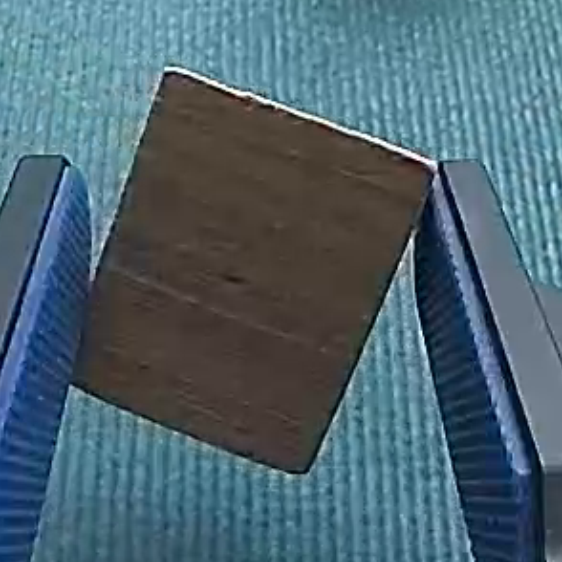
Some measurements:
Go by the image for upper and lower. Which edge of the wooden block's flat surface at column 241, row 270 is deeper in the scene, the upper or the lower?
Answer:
The lower edge
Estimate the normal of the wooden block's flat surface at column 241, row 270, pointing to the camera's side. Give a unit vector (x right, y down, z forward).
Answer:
[-0.15, 0.31, -0.94]
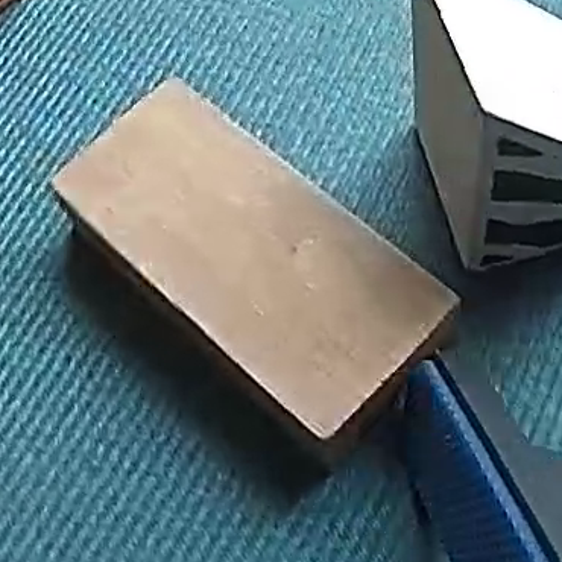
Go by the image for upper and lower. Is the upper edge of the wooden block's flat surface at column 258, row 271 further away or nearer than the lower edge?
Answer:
Further away
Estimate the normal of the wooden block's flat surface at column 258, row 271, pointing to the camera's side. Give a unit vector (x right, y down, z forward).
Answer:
[-0.09, -0.44, -0.89]
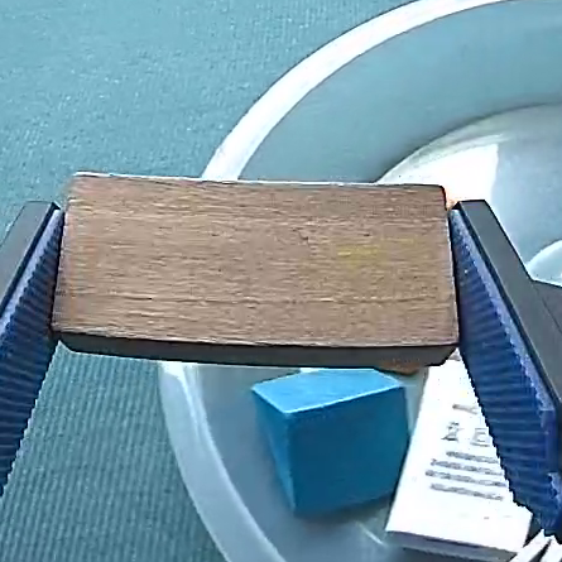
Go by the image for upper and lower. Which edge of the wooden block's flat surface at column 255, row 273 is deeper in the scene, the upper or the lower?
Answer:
The upper edge
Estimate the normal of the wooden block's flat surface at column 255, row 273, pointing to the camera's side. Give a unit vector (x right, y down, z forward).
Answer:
[0.01, -0.34, -0.94]
